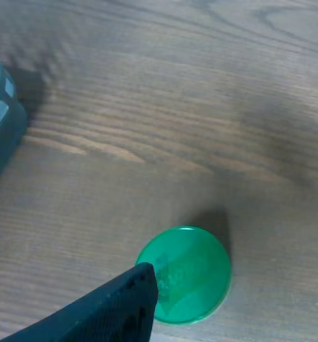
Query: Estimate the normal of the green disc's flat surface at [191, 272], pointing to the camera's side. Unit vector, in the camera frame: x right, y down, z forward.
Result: [-0.07, -0.41, -0.91]
